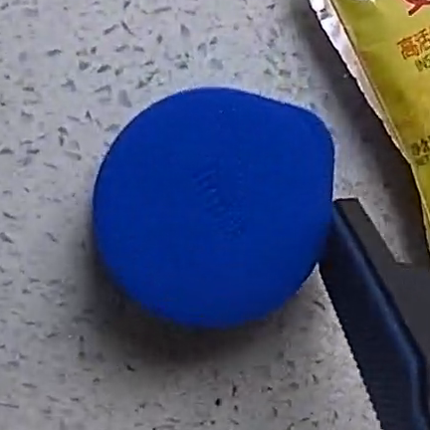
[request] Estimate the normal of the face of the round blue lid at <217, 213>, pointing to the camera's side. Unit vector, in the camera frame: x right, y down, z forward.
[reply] [0.13, 0.06, -0.99]
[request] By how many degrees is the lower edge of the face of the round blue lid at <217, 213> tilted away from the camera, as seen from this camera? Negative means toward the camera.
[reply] 3
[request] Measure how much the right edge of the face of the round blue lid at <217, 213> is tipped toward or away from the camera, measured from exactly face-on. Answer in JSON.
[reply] {"direction": "away", "degrees": 8}
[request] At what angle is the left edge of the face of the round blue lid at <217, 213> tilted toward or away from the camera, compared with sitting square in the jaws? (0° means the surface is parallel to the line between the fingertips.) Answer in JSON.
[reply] {"direction": "toward", "degrees": 1}
